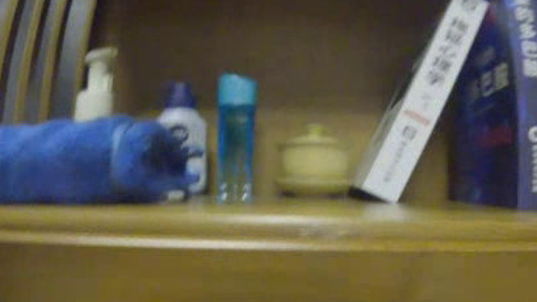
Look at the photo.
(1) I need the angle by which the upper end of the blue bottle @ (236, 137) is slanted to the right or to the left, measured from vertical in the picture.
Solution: 0°
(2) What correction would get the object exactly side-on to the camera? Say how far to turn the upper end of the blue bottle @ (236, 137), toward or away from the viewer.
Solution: Turn it 1° away from the viewer
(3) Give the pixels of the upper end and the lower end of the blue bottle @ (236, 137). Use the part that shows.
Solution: (236, 72) and (237, 203)
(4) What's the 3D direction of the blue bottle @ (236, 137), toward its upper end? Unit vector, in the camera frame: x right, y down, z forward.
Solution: x=0.00, y=-1.00, z=-0.05
